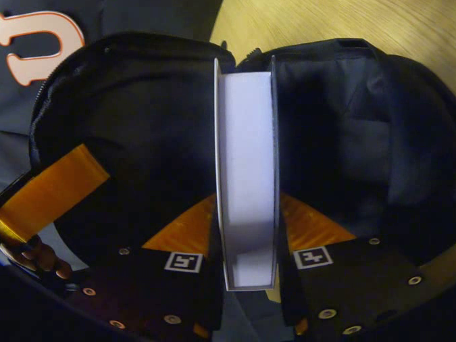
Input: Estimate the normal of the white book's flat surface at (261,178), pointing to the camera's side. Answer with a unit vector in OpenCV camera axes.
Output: (-0.08, 0.18, -0.98)
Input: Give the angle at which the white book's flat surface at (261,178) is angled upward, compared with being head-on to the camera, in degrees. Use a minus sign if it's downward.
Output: -13
